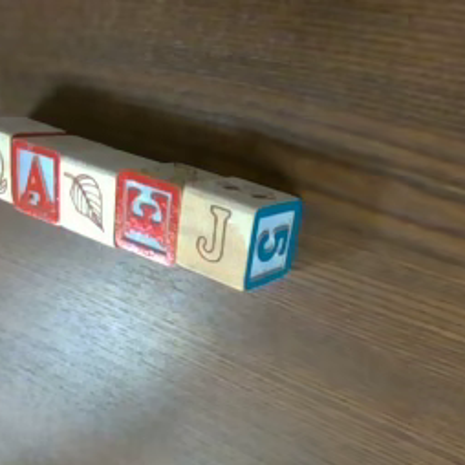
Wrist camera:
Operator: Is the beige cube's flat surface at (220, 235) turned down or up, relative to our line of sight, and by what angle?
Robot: 12 degrees down.
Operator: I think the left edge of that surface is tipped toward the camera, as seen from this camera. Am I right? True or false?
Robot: False.
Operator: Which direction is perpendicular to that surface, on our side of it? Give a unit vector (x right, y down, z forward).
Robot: [-0.58, 0.17, -0.80]
